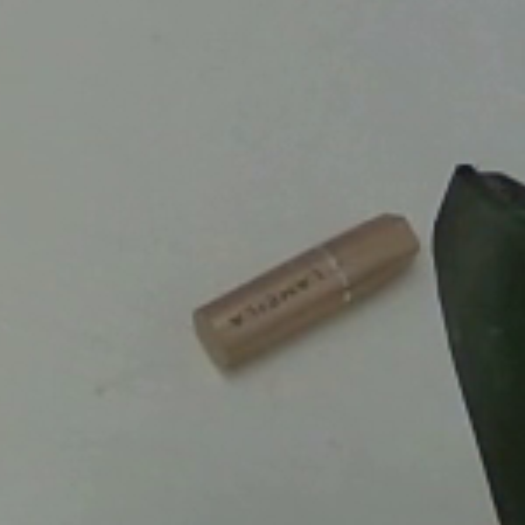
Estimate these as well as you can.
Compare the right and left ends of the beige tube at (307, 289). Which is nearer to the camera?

left

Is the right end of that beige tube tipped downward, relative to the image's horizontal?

nope

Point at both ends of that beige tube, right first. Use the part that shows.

(415, 232) and (201, 345)

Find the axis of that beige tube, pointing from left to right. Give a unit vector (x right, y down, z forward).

[0.83, -0.43, 0.34]

